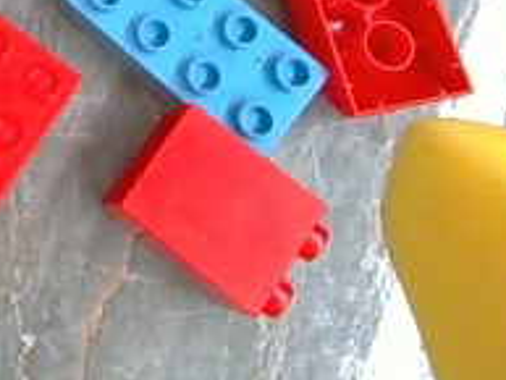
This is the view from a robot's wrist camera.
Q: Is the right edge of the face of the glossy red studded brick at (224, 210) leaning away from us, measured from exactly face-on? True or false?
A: True.
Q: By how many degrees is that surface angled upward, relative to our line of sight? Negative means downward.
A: 1
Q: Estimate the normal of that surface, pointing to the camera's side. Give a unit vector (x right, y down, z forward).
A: [0.27, -0.04, -0.96]
